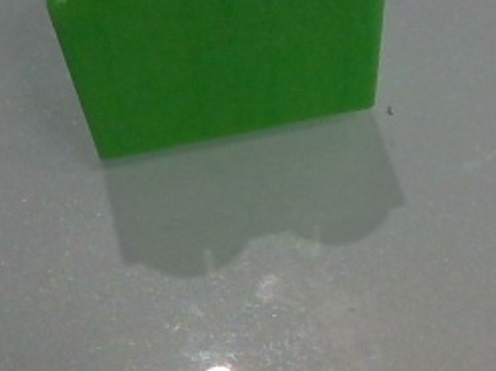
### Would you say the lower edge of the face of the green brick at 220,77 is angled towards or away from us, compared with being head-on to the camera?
away

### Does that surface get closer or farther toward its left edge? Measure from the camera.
closer

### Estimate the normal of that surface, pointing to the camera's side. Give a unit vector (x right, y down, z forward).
(0.14, 0.79, -0.59)

